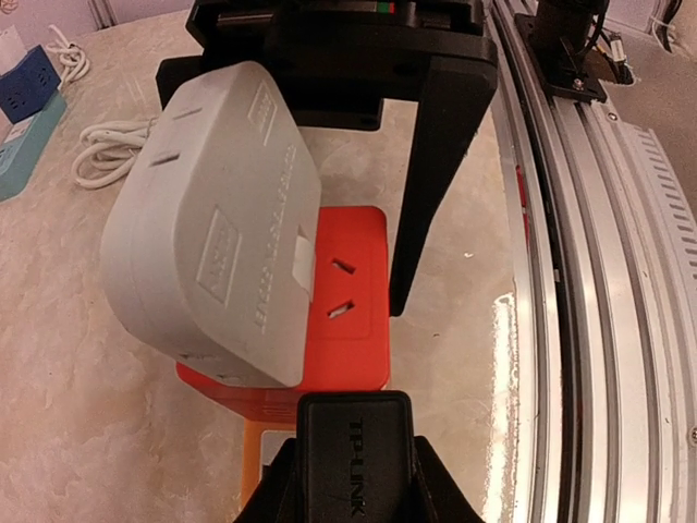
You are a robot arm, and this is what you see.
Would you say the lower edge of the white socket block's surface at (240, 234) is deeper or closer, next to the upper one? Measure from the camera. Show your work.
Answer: Normal (right, down, forward): [0.95, -0.08, -0.29]
Result: Closer
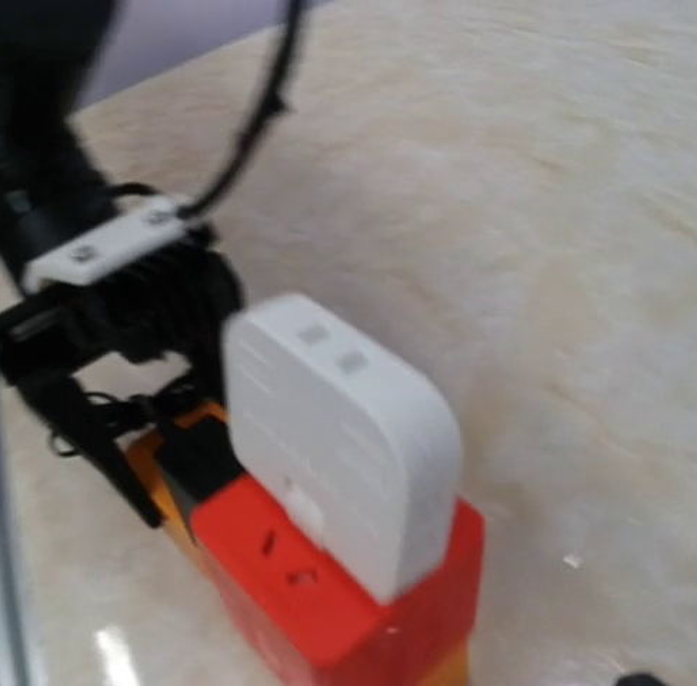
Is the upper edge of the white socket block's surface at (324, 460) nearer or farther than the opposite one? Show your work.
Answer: Normal (right, down, forward): [-0.73, 0.37, -0.57]
Result: Nearer
